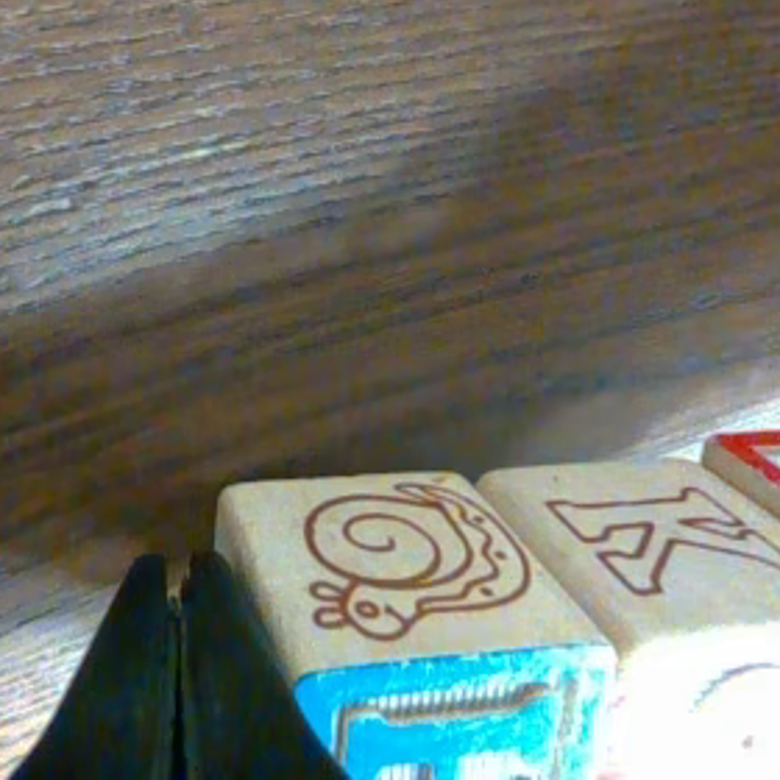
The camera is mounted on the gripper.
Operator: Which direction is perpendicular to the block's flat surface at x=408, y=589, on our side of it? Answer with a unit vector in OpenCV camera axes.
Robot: x=0.12, y=-0.88, z=-0.46
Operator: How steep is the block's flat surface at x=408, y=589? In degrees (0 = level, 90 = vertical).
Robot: 85 deg
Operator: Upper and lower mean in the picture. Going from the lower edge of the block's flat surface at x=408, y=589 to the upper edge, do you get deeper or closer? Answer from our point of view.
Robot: Deeper
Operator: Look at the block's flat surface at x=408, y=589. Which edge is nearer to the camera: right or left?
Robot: The left edge
